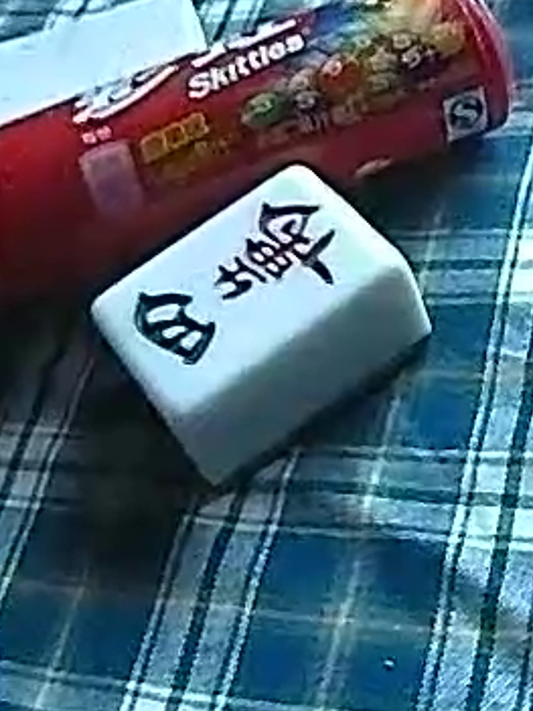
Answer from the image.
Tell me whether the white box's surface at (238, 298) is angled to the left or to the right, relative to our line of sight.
Left
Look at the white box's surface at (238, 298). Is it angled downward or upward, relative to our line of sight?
Up
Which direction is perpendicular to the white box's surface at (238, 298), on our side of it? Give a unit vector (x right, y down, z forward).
x=-0.30, y=-0.58, z=-0.76
